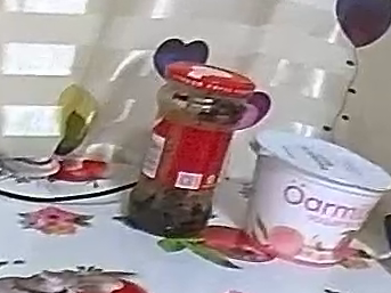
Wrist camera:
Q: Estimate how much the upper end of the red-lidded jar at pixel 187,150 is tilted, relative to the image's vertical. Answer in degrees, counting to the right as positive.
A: 19
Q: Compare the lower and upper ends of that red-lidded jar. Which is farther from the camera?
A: Lower
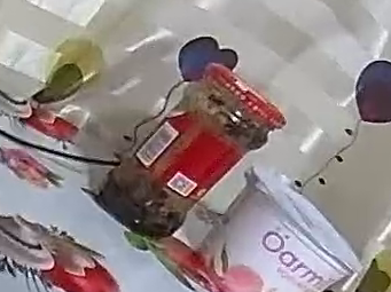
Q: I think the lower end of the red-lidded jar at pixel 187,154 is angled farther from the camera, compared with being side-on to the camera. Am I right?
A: Yes
